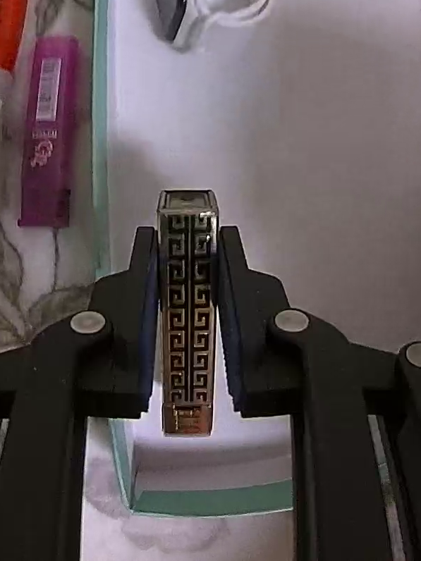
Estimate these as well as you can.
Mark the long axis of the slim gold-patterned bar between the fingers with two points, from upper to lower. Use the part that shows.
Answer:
column 185, row 189 and column 188, row 436
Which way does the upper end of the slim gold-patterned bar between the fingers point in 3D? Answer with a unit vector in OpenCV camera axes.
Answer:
(0.00, -0.96, -0.28)
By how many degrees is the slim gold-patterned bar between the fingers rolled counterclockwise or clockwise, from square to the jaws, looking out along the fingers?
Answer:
Counterclockwise by 1°
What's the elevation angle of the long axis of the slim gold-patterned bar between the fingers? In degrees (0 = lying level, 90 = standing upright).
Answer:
14°
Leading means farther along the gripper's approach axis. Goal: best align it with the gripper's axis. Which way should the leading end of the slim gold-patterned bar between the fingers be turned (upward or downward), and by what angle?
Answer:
Turn it downward by 71°
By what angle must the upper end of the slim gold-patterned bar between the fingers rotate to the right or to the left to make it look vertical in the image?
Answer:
Turn it to the right by 1°
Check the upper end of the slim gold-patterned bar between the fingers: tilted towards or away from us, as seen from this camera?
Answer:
Towards us
